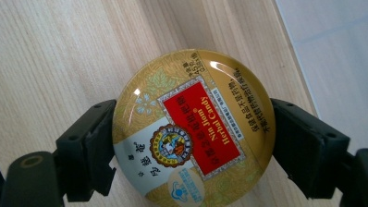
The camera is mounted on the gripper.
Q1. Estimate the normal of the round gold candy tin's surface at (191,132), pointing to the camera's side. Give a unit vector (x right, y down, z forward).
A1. (0.08, 0.09, -0.99)

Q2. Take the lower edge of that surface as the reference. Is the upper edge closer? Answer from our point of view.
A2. yep

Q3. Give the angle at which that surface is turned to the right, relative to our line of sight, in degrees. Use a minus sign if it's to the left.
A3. 7

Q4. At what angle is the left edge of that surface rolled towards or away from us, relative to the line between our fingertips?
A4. towards by 1°

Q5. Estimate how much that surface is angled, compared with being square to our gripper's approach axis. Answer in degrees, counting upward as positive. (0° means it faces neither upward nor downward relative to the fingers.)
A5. 15

